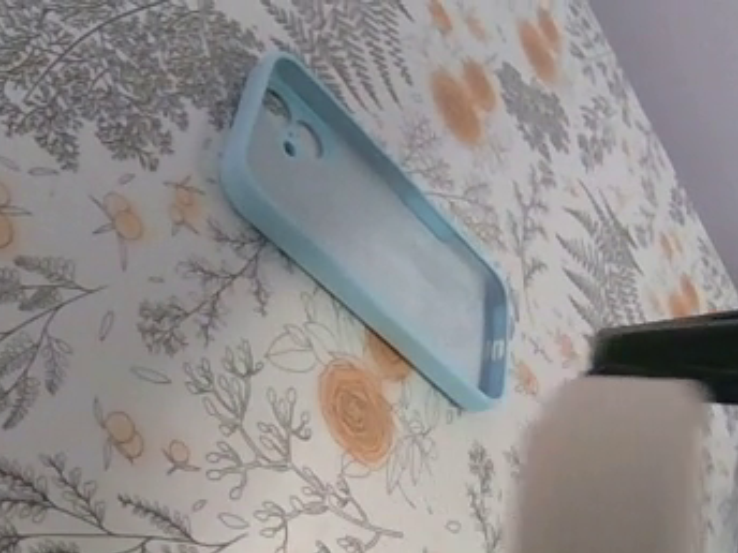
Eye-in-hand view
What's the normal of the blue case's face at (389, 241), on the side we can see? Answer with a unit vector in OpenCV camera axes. (0.75, -0.41, -0.52)
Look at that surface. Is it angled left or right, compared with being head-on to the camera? Right
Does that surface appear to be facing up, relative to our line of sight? Yes
